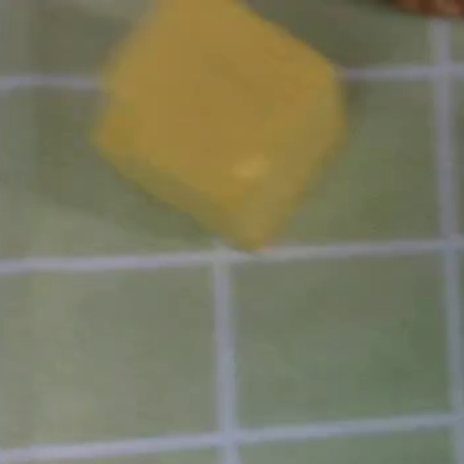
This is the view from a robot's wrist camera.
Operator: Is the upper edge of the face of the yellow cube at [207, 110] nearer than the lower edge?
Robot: No.
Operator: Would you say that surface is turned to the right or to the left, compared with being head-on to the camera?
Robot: Left.
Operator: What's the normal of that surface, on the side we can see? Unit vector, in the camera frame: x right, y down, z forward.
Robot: [-0.13, -0.25, -0.96]
